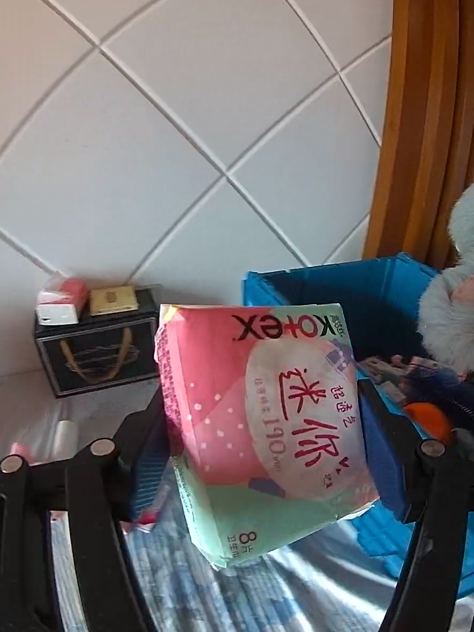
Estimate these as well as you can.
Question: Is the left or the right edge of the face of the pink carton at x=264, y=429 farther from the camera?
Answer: the right edge

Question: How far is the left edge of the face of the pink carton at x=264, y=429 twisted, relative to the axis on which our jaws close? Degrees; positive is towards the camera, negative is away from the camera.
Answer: 17

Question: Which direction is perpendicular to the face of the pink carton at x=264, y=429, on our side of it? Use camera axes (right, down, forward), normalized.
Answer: x=0.24, y=-0.28, z=-0.93

